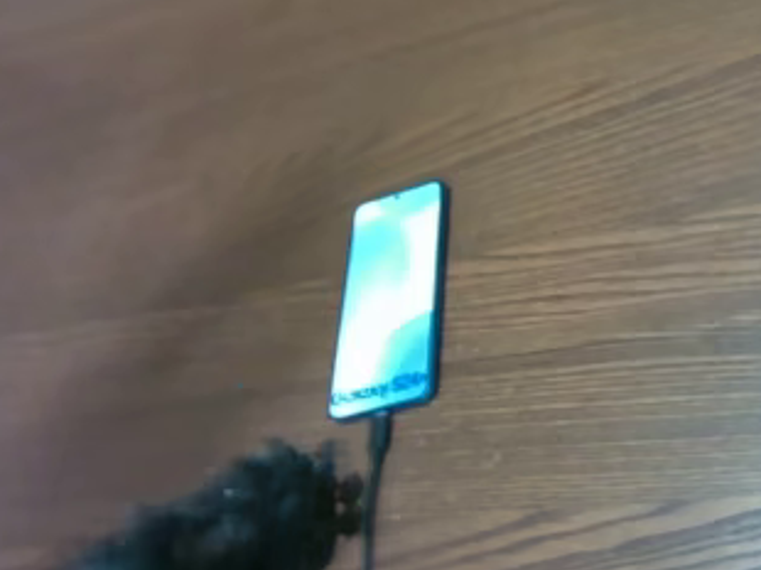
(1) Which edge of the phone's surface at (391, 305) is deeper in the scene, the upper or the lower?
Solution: Upper.
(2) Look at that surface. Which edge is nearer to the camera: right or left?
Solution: Right.
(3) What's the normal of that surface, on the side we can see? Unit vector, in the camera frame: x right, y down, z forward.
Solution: [-0.63, -0.39, -0.67]
